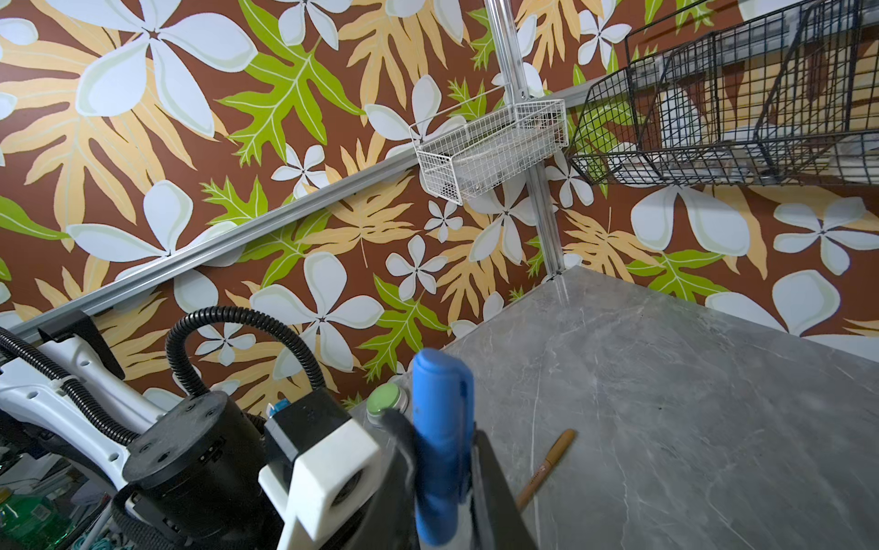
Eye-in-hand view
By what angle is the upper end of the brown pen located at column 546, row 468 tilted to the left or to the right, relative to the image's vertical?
right by 35°

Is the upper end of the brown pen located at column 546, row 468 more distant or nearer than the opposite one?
more distant

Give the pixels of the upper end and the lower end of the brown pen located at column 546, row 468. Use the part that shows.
column 573, row 429 and column 518, row 509

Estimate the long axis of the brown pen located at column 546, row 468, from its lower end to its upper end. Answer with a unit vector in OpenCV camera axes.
(0.73, -0.53, 0.43)

